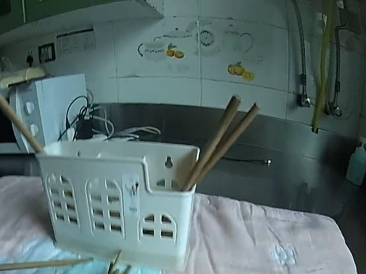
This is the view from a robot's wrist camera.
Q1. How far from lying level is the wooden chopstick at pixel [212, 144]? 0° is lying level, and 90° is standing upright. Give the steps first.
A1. Ends: upper [239, 97]; lower [183, 191]
Axis, lower to upper (right, down, forward): (0.34, -0.72, -0.60)
Up: (0.04, -0.97, -0.25)
Result: 60°.

